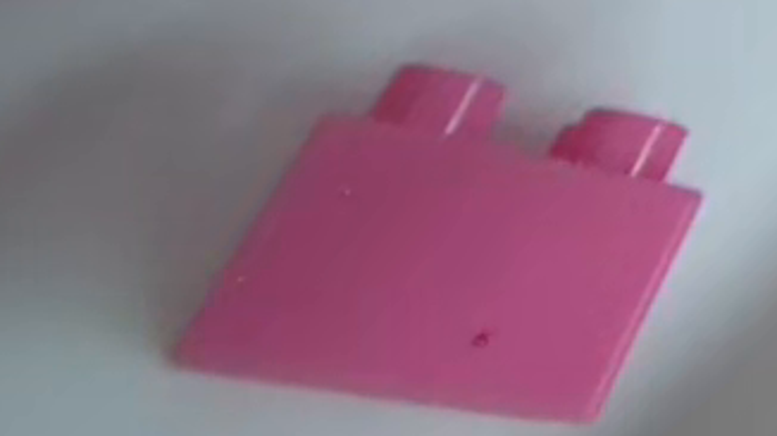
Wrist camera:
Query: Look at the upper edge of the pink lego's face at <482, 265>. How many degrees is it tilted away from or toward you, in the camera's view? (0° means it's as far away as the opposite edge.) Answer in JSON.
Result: {"direction": "toward", "degrees": 3}
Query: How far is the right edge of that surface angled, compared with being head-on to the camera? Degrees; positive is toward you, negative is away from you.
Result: 6
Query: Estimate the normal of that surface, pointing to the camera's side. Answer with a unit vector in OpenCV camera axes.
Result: (-0.15, 0.02, -0.99)
